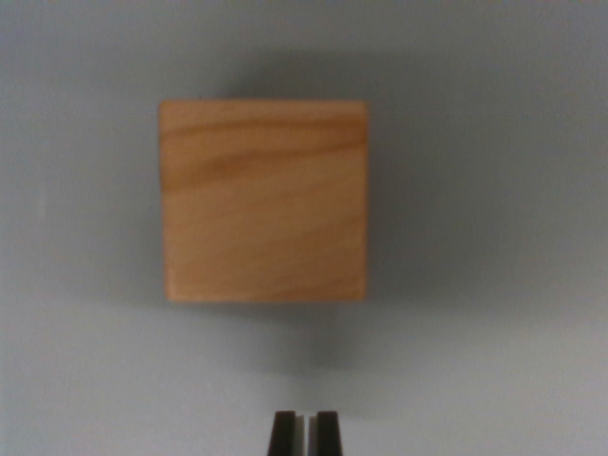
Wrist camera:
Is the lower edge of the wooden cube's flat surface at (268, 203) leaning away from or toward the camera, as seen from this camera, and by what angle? 2° away
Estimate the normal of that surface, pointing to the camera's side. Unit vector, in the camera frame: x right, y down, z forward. [0.01, 0.07, -1.00]
